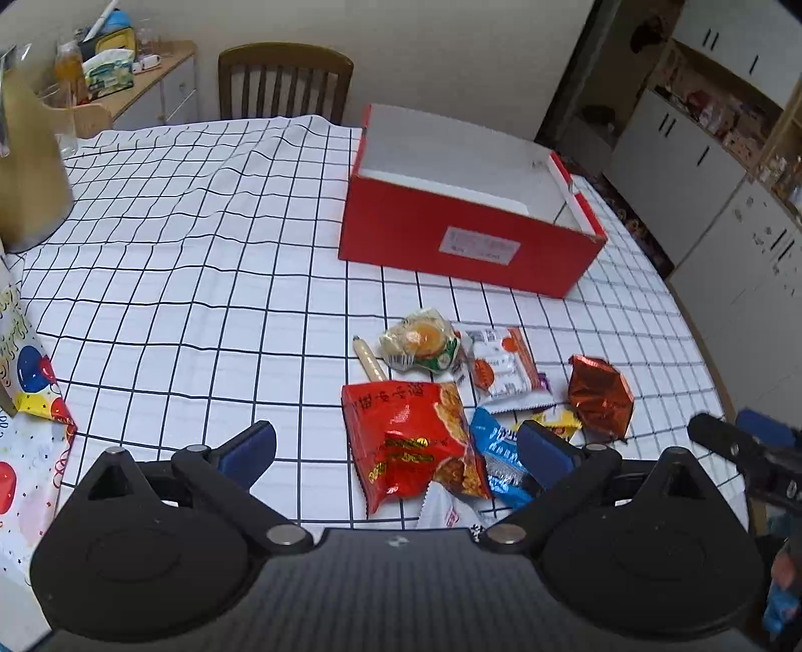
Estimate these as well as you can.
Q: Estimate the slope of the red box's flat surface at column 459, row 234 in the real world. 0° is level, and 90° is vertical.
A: 87 degrees
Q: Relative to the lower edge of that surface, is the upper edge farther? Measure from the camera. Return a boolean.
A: false
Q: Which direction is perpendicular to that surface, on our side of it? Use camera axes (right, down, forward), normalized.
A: x=-0.03, y=0.84, z=-0.55
